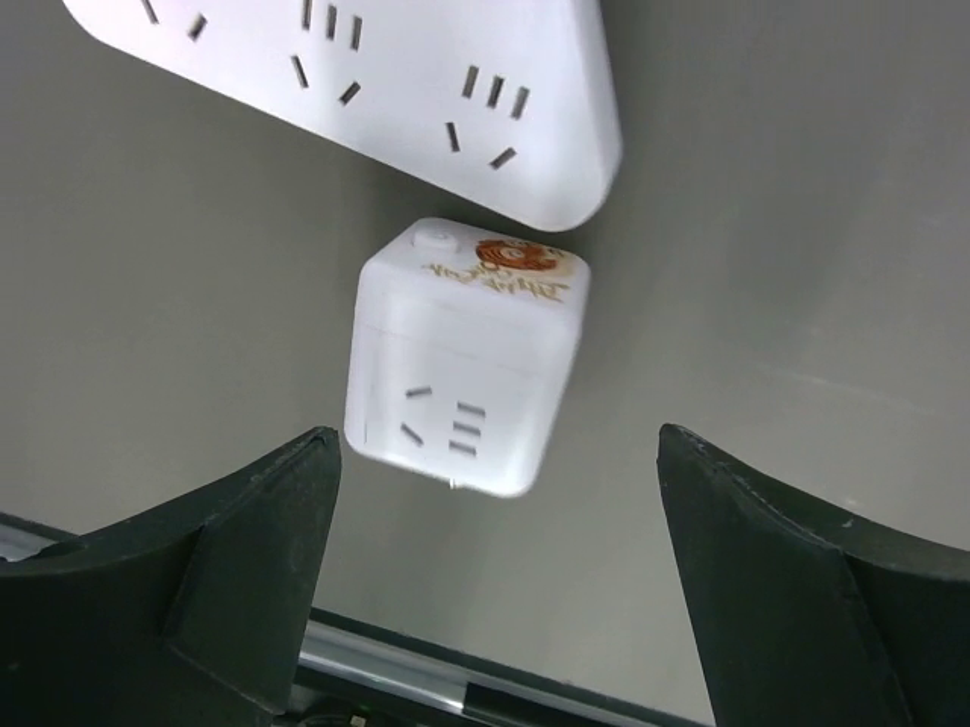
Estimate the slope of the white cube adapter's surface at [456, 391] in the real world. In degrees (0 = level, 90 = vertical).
4°

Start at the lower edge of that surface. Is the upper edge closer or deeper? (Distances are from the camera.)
closer

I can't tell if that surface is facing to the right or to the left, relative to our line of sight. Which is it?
to the left

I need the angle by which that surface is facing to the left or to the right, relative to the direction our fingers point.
9° to the left

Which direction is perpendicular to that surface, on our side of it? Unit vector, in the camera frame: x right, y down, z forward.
[-0.17, 0.42, -0.89]

